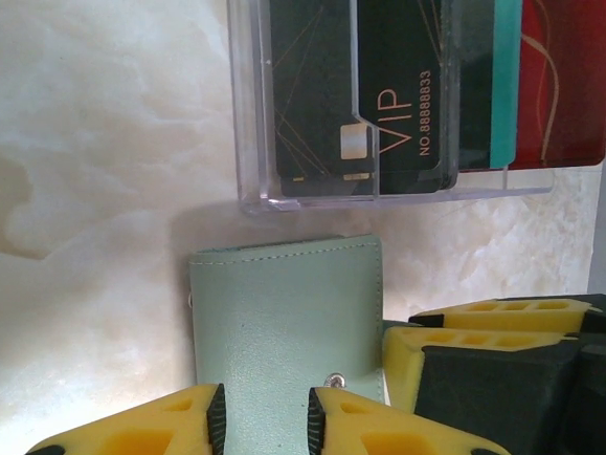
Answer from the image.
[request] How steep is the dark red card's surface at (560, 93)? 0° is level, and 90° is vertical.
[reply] 64 degrees.
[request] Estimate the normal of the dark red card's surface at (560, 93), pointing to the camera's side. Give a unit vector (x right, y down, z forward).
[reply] x=-0.33, y=0.12, z=-0.94
